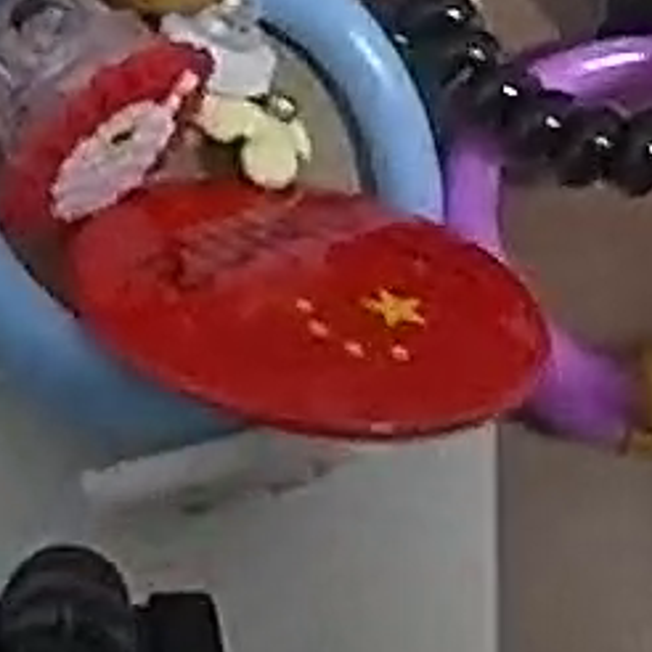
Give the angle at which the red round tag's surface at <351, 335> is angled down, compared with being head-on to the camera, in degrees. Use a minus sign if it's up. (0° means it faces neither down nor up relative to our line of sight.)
-50
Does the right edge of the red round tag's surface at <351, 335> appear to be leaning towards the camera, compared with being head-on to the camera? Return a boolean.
false
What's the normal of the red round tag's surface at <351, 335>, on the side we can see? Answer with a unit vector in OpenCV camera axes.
[0.20, -0.75, -0.63]
